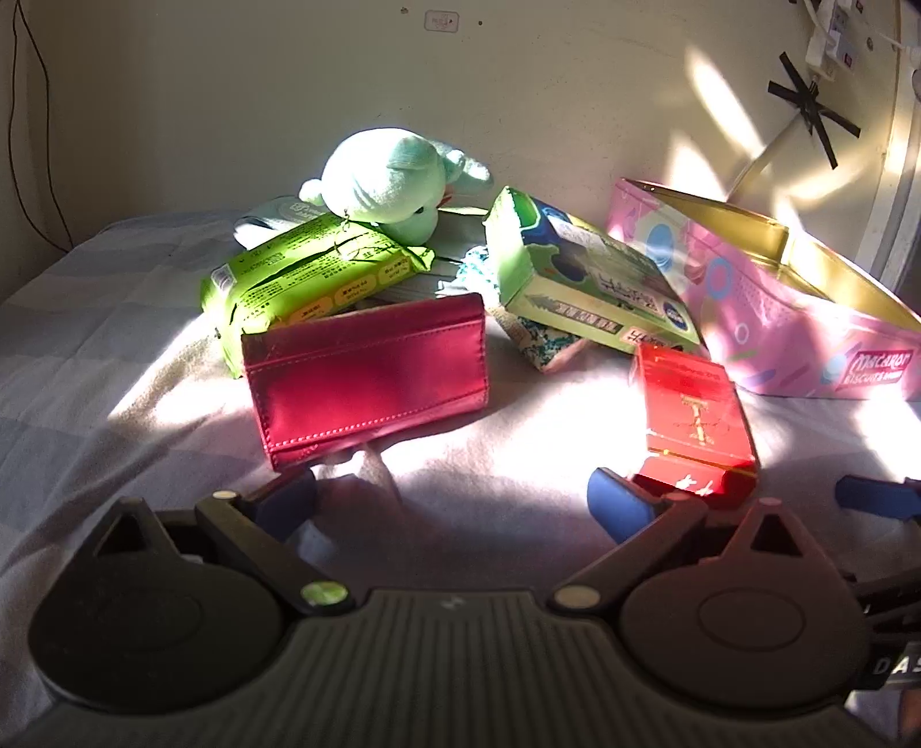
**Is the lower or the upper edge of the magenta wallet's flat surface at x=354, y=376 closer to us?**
The upper edge

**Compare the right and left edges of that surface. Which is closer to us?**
The left edge

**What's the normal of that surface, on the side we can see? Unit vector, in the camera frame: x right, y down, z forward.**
[0.48, 0.23, -0.85]

